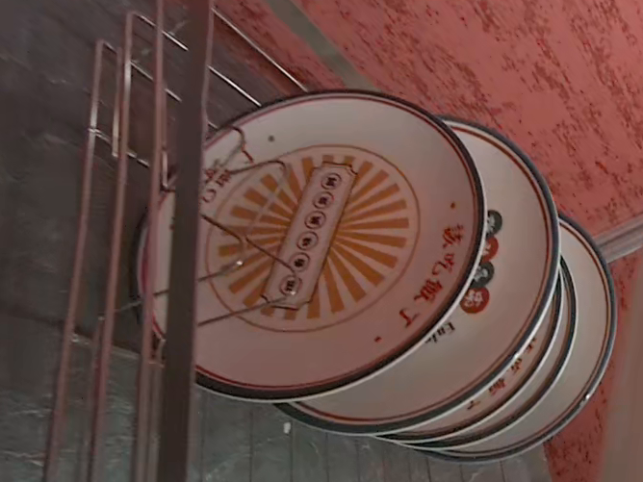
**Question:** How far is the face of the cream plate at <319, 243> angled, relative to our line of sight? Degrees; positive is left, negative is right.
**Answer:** 22

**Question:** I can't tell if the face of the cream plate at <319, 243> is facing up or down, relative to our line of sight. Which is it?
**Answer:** up

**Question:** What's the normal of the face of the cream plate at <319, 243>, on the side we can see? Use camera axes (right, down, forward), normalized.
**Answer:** [-0.32, -0.50, -0.80]

